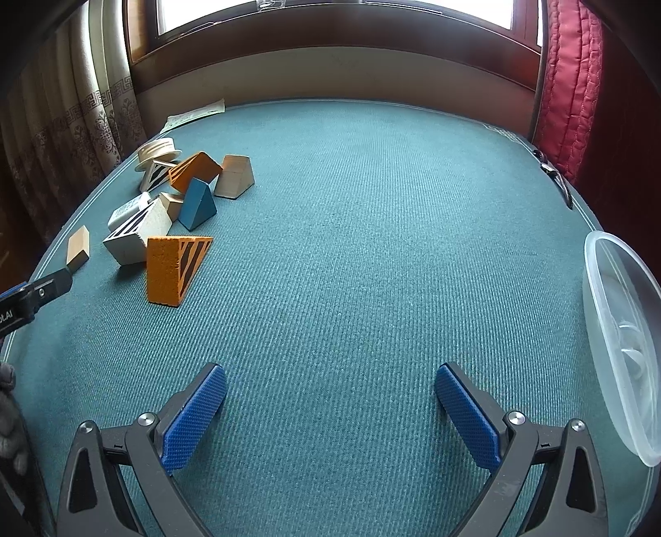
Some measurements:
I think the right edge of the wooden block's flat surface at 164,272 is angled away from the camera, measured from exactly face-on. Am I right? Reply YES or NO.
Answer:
NO
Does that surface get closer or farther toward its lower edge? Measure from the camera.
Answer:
farther
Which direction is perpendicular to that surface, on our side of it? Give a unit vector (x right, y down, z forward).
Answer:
(-0.08, 0.09, -0.99)
